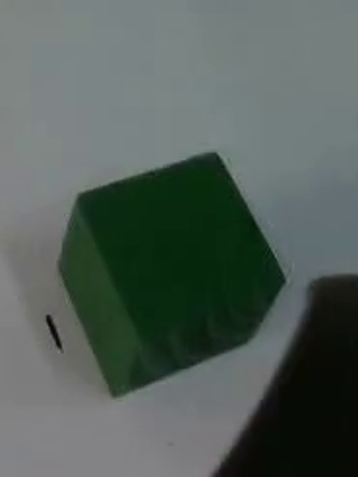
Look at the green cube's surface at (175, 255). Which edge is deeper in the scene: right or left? right
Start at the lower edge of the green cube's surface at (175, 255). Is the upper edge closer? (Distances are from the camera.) no
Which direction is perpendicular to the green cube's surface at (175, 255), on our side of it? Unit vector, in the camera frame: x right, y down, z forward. [0.15, -0.44, -0.89]
